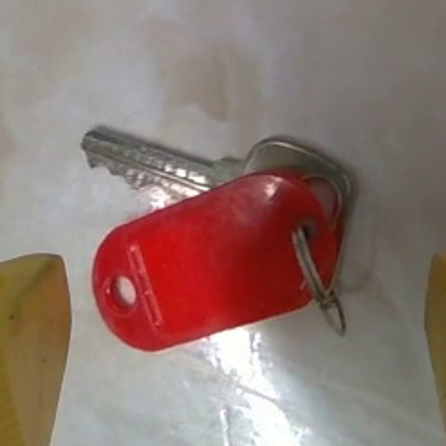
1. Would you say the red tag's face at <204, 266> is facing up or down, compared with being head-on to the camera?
Down
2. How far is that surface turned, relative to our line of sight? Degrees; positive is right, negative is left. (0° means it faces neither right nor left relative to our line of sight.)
-29
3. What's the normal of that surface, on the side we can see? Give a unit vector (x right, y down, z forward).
x=-0.45, y=0.22, z=-0.87
